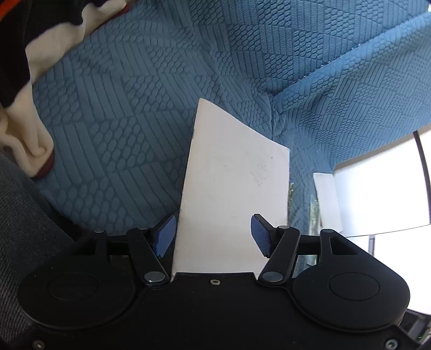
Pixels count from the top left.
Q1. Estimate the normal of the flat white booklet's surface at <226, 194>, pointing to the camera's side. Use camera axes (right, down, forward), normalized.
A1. [0.60, -0.19, -0.77]

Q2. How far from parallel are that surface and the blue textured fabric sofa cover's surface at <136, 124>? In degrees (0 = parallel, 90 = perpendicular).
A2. 0°

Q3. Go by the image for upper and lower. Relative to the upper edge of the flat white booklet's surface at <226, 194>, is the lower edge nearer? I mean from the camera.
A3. Yes

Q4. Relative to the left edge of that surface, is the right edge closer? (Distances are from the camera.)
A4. No

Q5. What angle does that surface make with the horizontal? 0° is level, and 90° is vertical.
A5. 0°

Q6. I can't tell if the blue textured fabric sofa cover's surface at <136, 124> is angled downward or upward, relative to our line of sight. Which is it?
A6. Up

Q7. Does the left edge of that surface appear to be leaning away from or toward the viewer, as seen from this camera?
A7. Toward

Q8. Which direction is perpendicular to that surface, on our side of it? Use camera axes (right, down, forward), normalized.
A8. [0.60, -0.19, -0.77]

